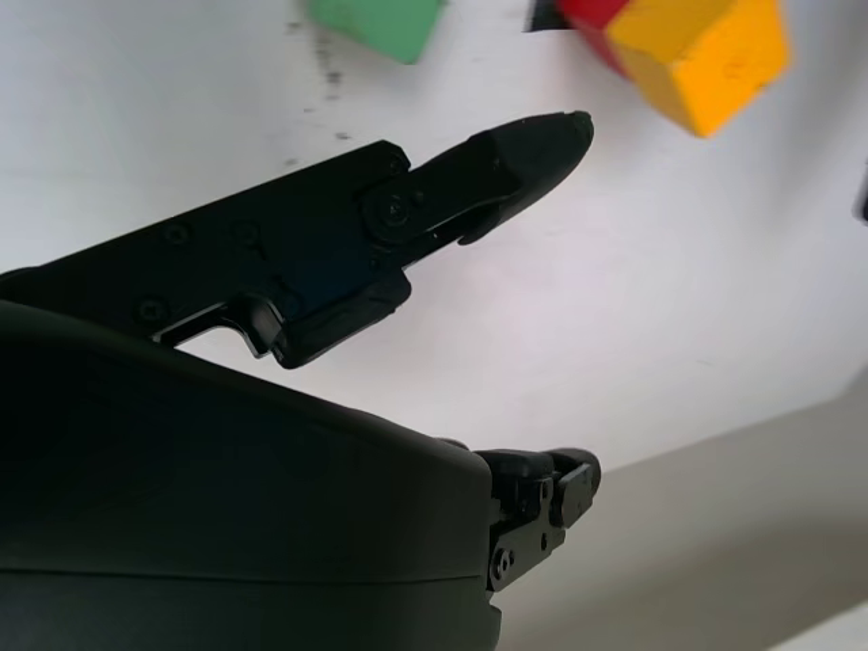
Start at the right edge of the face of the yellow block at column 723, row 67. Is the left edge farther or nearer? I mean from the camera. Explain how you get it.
Normal (right, down, forward): [0.33, 0.67, -0.67]
Result: Nearer

